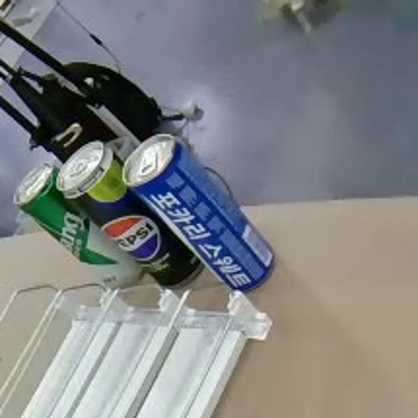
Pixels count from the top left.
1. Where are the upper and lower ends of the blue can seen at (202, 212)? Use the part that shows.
(138, 147) and (263, 281)
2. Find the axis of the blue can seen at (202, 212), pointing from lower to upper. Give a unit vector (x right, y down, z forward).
[-0.60, -0.65, -0.46]
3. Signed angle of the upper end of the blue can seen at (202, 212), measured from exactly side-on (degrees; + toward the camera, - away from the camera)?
28
